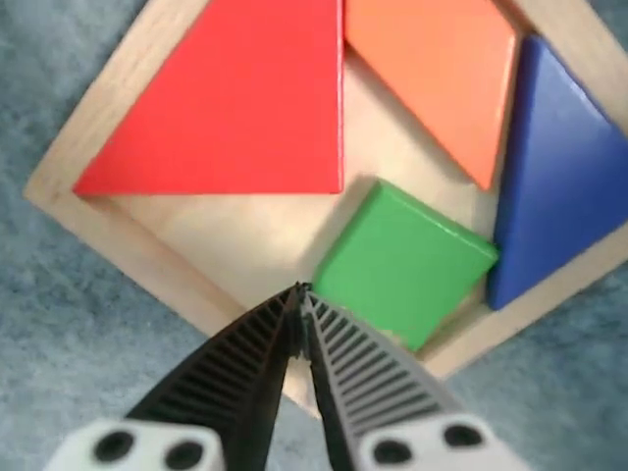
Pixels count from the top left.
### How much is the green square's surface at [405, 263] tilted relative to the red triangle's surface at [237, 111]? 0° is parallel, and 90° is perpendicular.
2 deg

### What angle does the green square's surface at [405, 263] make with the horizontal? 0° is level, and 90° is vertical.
2 deg

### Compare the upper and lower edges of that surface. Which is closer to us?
the upper edge

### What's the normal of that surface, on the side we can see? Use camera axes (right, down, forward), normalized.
[-0.09, 0.43, -0.90]

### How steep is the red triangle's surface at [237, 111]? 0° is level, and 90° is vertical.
0 deg

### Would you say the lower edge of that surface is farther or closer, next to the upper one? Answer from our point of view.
farther

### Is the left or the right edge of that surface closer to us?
the right edge

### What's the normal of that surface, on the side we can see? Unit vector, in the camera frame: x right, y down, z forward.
[-0.08, 0.40, -0.91]

